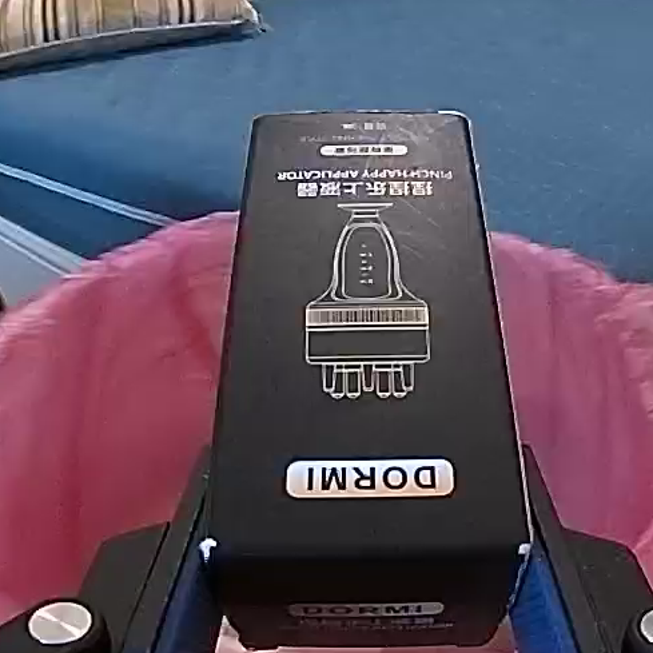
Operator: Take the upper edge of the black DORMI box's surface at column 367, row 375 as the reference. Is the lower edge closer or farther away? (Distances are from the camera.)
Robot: closer
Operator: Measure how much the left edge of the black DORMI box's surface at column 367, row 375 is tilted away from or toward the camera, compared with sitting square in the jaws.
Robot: away from the camera by 1°
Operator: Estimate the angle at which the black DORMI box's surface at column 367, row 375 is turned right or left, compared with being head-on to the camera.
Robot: left by 1°
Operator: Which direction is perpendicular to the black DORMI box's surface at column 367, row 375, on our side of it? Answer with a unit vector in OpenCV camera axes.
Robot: [-0.05, -0.62, -0.78]
